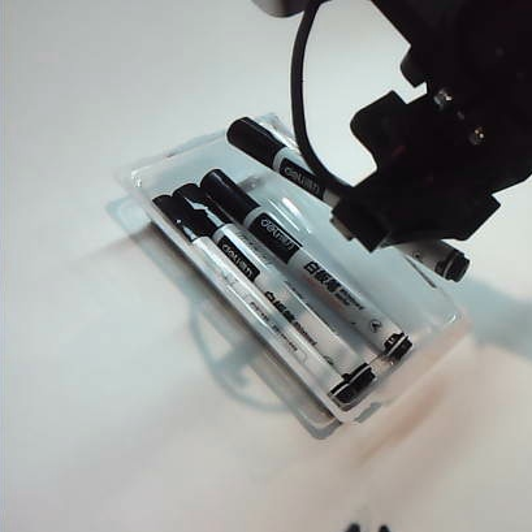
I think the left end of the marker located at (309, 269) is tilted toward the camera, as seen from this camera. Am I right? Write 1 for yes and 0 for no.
0
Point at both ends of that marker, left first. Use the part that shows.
(205, 176) and (403, 355)
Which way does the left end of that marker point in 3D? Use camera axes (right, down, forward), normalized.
x=-0.71, y=-0.66, z=0.25
